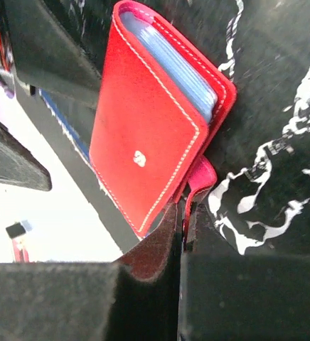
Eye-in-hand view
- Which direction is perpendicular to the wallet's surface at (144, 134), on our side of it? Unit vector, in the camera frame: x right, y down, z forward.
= x=-0.79, y=0.33, z=-0.51
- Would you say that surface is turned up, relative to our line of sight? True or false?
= false
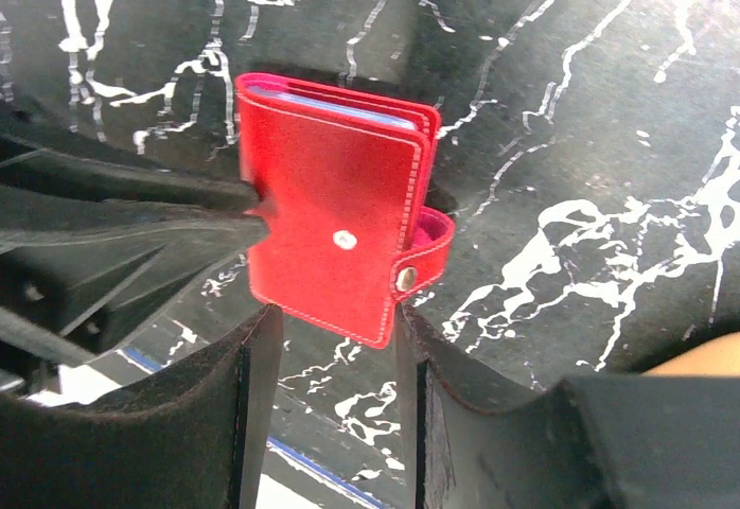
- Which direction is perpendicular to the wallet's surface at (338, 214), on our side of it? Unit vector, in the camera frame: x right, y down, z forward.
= x=-0.37, y=0.54, z=-0.76
